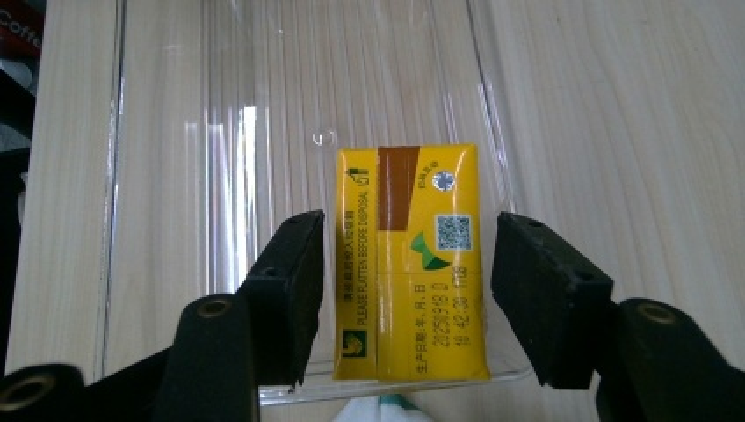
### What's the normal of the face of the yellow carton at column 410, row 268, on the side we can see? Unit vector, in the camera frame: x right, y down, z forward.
(-0.07, -0.21, -0.98)

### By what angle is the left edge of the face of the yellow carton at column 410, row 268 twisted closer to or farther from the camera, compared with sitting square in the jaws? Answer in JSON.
{"direction": "farther", "degrees": 4}

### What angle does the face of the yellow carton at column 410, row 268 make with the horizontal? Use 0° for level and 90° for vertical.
1 degree

